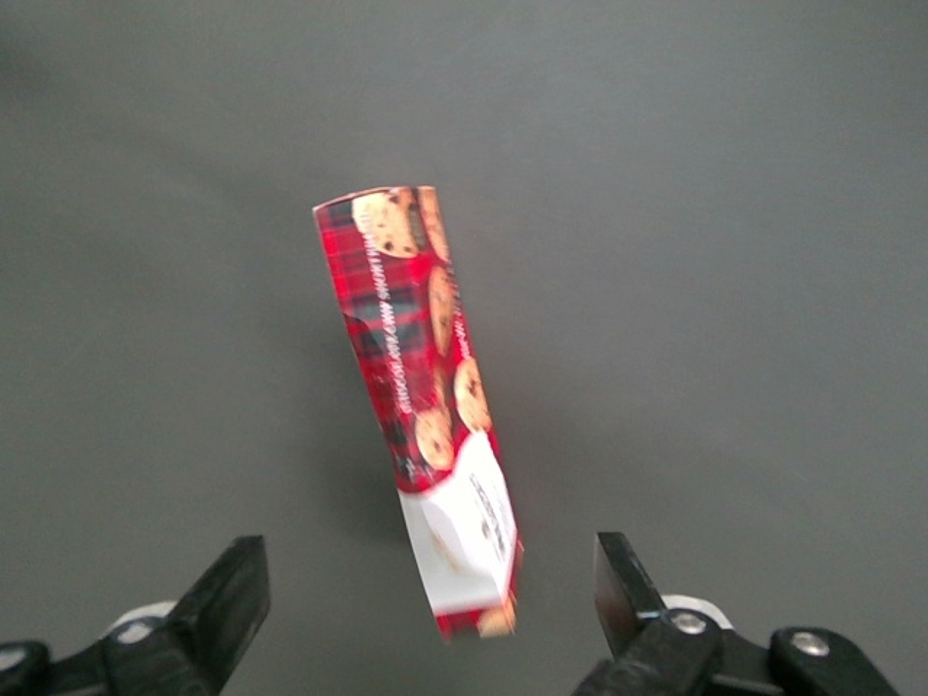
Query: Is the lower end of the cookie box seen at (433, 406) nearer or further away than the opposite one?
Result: Further away.
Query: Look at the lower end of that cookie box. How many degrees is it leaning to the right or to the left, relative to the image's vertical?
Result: Right by 14 degrees.
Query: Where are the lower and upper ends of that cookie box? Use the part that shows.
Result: (491, 638) and (378, 187)
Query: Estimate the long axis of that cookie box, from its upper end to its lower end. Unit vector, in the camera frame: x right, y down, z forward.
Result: [0.23, 0.96, 0.14]
